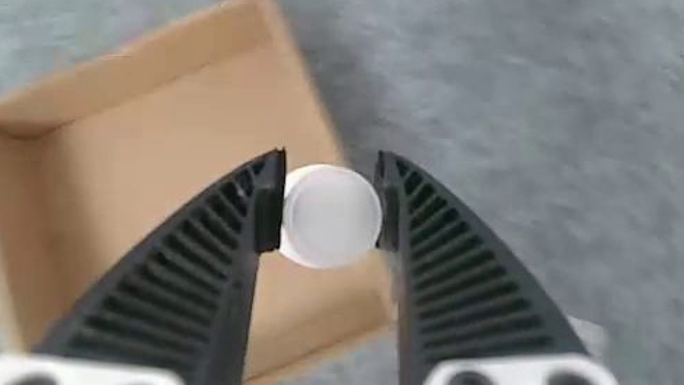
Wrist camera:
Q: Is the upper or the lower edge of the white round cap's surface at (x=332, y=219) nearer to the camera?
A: The upper edge.
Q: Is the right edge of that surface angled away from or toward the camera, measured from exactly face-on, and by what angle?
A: Away from the camera by 7 deg.
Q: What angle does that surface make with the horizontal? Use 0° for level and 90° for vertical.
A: 26 deg.
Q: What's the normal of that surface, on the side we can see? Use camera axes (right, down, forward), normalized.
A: (0.13, 0.19, -0.97)
